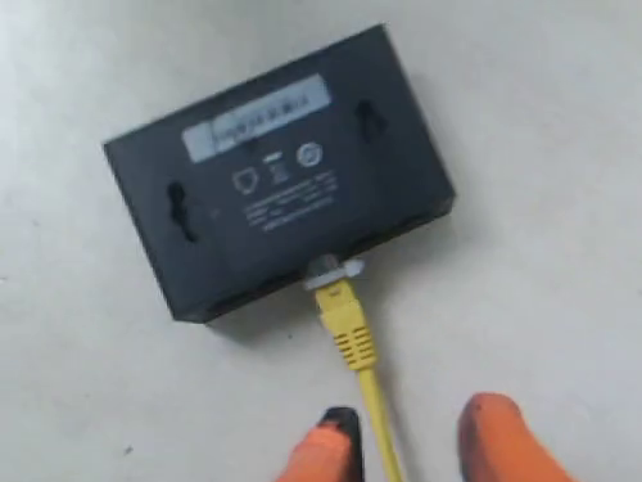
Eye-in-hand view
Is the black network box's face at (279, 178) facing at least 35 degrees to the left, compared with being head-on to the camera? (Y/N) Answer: N
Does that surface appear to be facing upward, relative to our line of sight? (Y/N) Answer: Y
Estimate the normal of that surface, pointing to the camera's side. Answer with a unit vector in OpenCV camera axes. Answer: (-0.17, -0.17, -0.97)
